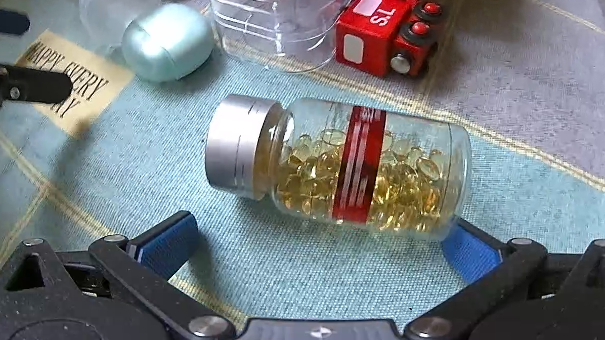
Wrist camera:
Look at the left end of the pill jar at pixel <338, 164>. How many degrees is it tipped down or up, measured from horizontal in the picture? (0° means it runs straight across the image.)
13 deg up

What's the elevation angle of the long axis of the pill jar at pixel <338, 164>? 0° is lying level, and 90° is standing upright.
3 deg

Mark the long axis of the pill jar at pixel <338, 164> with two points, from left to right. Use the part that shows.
<207, 132> and <469, 193>

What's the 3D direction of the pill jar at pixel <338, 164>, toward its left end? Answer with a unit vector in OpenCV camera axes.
[-0.95, -0.23, 0.20]

